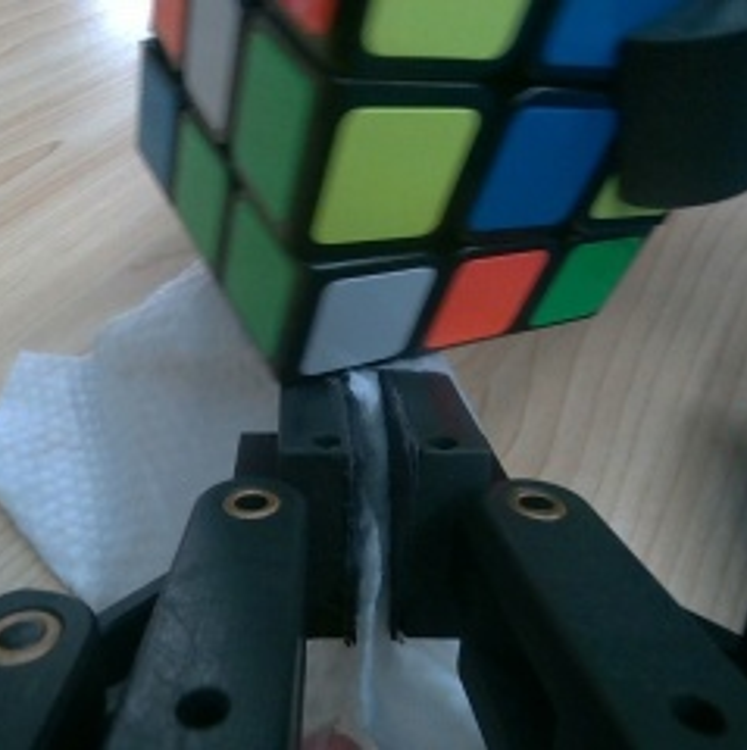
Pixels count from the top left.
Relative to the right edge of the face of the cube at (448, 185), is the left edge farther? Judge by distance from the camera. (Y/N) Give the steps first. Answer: Normal (right, down, forward): [0.45, 0.71, -0.55]
Result: N
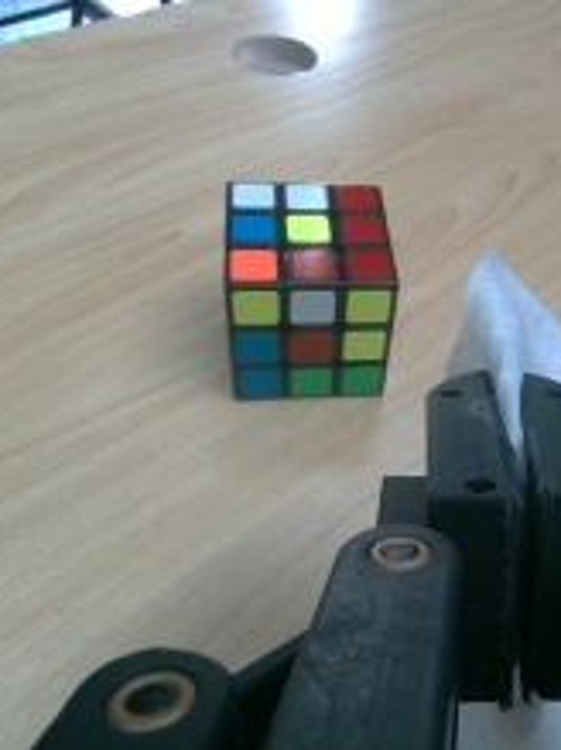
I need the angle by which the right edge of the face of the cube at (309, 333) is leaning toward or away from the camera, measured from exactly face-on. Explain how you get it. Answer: Normal (right, down, forward): [0.03, 0.74, -0.67]
Result: Away by 4°.
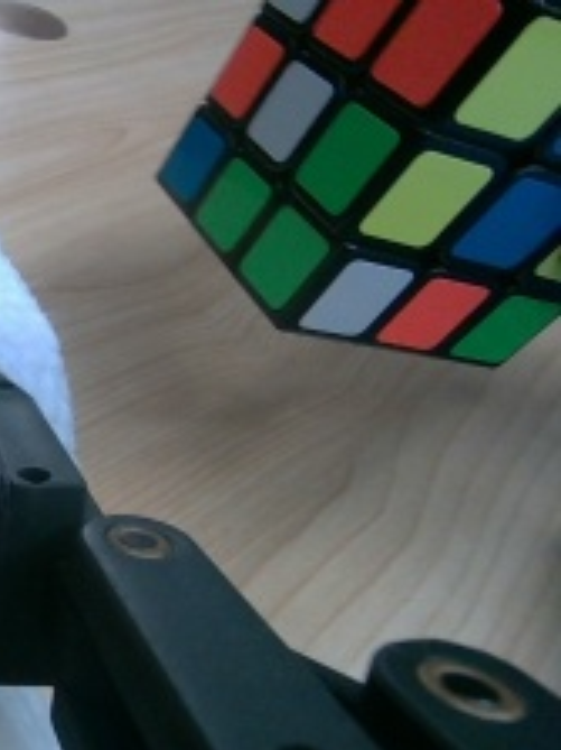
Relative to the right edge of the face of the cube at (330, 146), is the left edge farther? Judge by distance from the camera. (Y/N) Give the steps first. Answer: Normal (right, down, forward): [-0.70, -0.11, -0.70]
Result: Y
